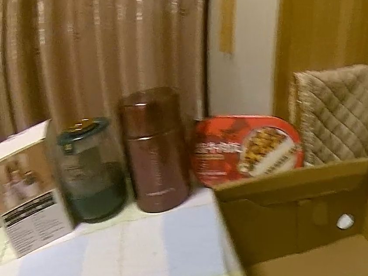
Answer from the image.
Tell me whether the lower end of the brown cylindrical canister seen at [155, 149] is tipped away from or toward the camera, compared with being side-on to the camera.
away

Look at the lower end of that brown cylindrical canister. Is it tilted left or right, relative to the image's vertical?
right

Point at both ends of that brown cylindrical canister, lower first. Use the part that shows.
[168, 209] and [146, 89]

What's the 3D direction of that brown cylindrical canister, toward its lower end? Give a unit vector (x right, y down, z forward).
(0.17, 0.95, 0.26)

